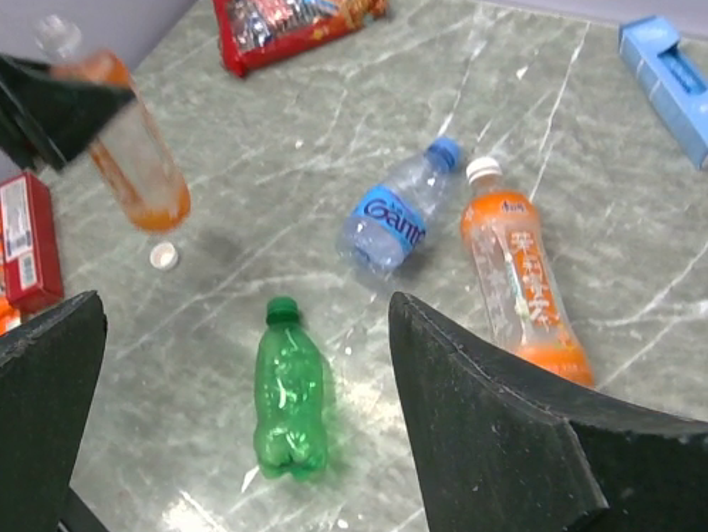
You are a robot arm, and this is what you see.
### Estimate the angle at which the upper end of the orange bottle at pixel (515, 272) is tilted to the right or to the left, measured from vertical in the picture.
19 degrees left

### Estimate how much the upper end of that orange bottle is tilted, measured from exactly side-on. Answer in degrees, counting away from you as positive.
26

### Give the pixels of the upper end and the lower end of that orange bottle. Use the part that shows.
(475, 160) and (557, 393)

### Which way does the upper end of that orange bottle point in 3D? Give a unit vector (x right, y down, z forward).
[-0.14, -0.86, 0.49]

